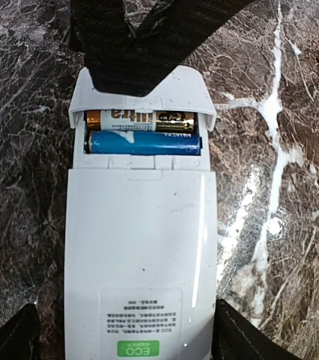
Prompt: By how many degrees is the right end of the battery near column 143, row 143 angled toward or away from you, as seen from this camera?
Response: 3 degrees away.

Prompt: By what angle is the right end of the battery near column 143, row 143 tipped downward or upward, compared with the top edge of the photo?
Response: 1 degree down.

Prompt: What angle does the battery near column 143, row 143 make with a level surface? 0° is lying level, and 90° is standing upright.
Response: 0 degrees.

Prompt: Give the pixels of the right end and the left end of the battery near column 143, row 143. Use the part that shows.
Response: column 200, row 145 and column 85, row 142

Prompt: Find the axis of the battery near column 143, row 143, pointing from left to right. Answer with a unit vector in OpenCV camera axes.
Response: [0.99, 0.02, 0.11]

